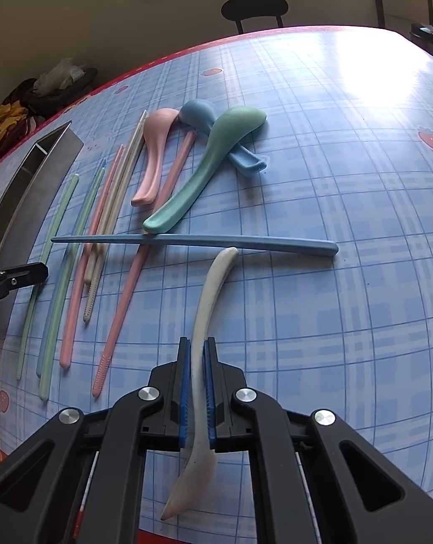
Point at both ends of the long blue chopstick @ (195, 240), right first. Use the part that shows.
(338, 249) and (51, 239)
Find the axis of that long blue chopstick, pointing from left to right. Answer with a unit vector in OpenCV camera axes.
[0.95, 0.08, -0.30]
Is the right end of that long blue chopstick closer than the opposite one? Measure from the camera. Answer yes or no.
Yes
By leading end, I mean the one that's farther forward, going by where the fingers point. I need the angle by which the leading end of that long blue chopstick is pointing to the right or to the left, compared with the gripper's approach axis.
To the left by 67°
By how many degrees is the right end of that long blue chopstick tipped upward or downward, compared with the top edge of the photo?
Downward by 2°
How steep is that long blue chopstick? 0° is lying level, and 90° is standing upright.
2°
